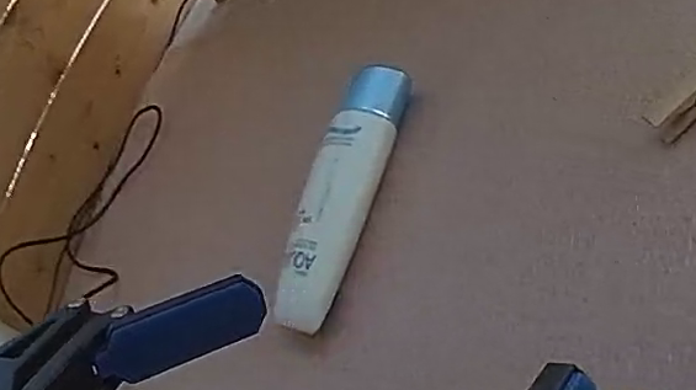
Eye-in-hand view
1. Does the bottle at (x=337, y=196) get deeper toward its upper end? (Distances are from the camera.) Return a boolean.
True
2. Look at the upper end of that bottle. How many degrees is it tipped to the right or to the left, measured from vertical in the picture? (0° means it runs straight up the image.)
To the right by 20 degrees
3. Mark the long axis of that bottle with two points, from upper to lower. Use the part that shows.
(x=390, y=65) and (x=294, y=330)
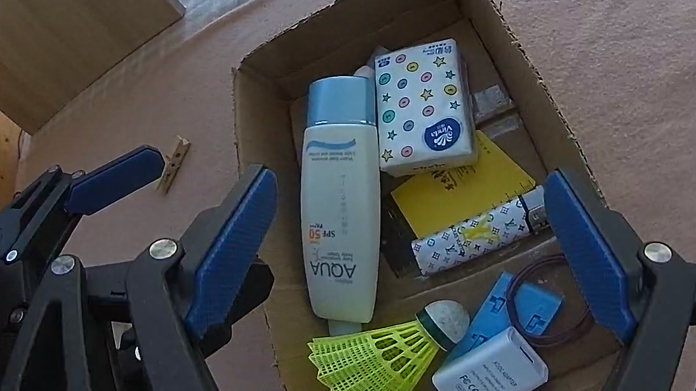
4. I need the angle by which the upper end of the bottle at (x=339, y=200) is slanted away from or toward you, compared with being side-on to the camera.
Away from me by 1 degree
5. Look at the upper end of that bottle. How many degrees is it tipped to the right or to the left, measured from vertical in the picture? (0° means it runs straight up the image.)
0 degrees
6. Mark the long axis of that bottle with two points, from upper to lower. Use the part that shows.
(x=341, y=65) and (x=342, y=334)
